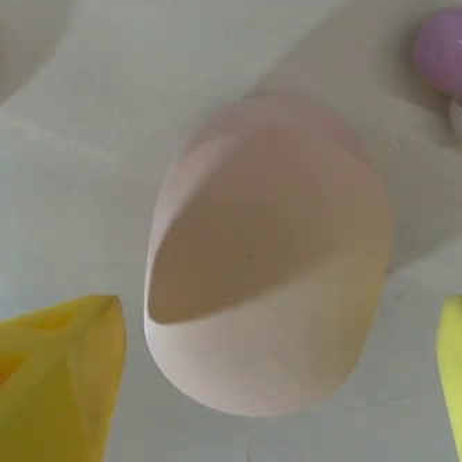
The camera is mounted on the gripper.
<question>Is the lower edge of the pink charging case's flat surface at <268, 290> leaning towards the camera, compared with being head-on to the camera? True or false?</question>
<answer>False.</answer>
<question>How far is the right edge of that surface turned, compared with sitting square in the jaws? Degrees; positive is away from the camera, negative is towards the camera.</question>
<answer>-1</answer>
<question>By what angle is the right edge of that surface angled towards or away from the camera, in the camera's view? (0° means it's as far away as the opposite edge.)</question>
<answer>Towards by 3 degrees.</answer>
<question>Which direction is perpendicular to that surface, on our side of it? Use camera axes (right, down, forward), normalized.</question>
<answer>[-0.10, 0.48, -0.87]</answer>
